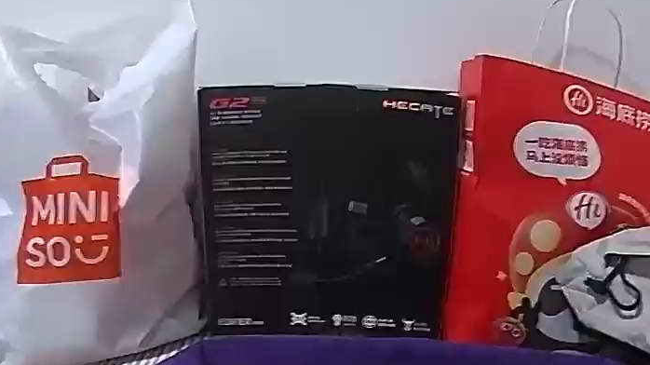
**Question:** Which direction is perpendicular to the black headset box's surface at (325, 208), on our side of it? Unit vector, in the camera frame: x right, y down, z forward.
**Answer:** (0.00, 0.11, -0.99)

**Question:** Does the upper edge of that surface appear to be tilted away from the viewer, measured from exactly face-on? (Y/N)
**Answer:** N

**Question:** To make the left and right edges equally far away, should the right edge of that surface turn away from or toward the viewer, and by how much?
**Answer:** 0 deg

